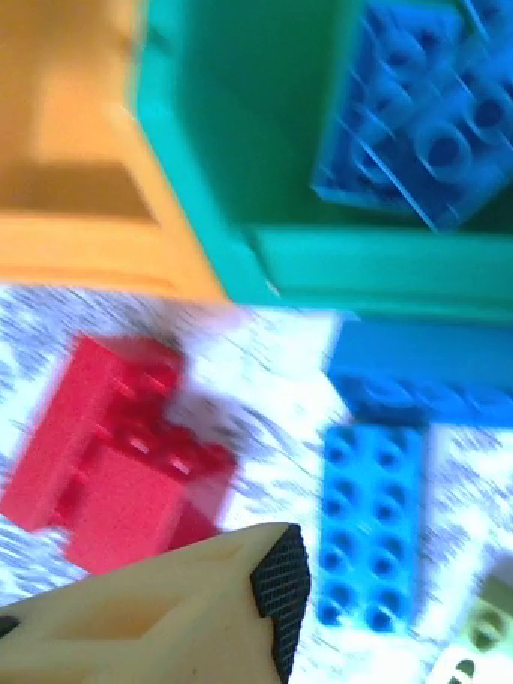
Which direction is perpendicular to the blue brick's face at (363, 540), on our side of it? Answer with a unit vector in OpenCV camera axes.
(-0.46, -0.05, -0.89)

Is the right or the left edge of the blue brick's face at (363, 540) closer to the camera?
Right.

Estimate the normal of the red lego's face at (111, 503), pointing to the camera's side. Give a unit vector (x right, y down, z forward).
(-0.50, -0.04, -0.87)

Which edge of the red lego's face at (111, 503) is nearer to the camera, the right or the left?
Right.

